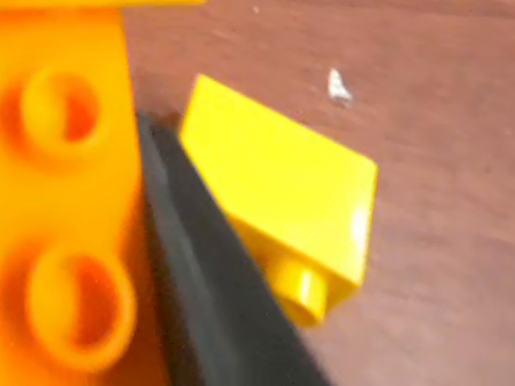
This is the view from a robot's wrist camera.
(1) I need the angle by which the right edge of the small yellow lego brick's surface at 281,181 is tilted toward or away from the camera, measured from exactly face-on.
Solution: Away from the camera by 22°
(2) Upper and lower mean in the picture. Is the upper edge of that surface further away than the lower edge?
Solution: Yes
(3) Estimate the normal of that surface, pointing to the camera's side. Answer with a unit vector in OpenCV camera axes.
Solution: [0.33, -0.36, -0.87]
